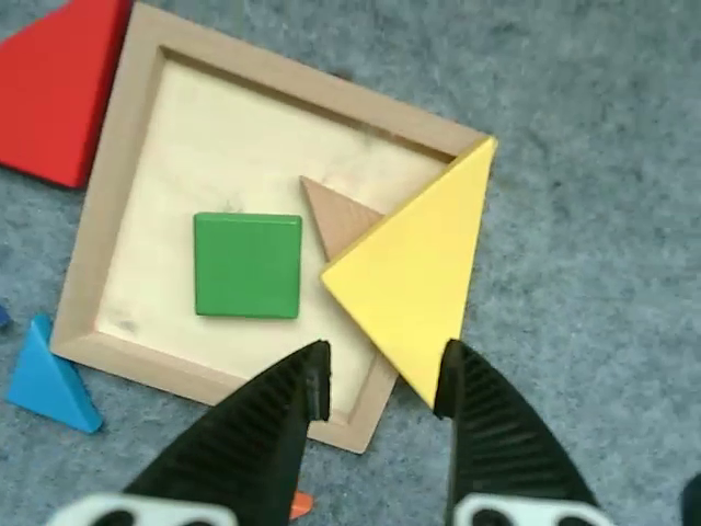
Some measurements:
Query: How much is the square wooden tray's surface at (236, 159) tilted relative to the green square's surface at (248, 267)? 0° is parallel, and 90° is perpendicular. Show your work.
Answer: Normal (right, down, forward): (-0.03, 0.22, -0.98)
Other normal: (-0.04, 0.23, -0.97)
Result: 1°
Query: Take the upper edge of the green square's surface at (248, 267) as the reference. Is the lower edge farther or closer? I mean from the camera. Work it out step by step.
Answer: Normal (right, down, forward): (-0.04, 0.23, -0.97)
Result: Farther
